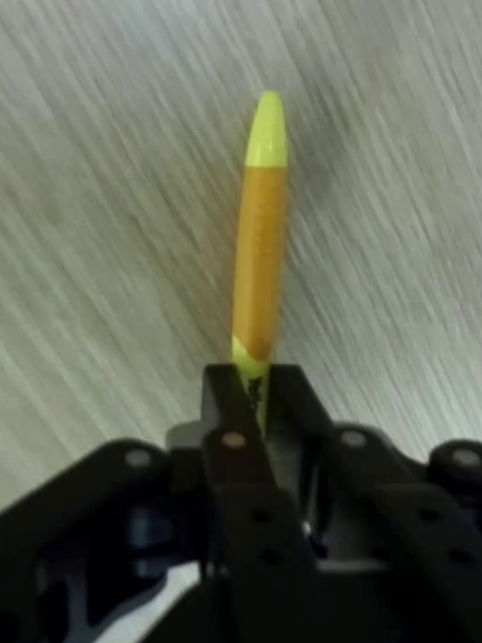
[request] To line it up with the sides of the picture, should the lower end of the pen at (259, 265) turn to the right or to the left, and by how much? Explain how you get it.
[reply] Ends: lower (247, 429); upper (272, 92)
Result: Turn it right by 4 deg.
